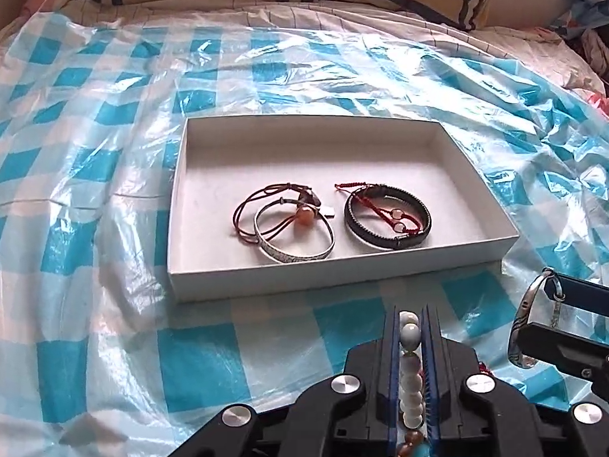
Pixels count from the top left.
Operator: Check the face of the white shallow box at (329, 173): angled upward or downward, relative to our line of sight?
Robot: up
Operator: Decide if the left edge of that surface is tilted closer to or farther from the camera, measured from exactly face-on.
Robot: closer
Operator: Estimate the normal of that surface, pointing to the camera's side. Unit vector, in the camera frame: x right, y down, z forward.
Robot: x=0.10, y=-0.65, z=-0.76
